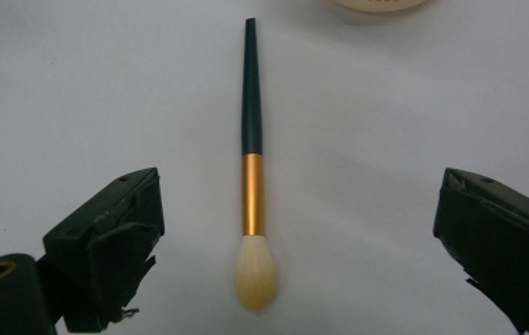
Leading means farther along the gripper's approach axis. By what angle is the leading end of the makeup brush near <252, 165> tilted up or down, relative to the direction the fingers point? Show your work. Ends: upper <250, 18>; lower <255, 310>
Axis, lower to upper (right, down, forward): (-0.03, -0.96, 0.28)
Fingers: (0.01, -0.31, 0.95)
Result: 56° up.
